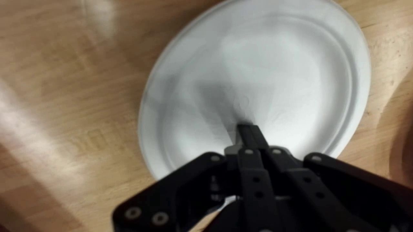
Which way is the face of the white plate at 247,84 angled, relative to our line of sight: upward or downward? downward
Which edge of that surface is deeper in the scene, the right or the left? the right edge
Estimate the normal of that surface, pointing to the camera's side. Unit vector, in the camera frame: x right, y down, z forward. [0.20, 0.51, -0.83]
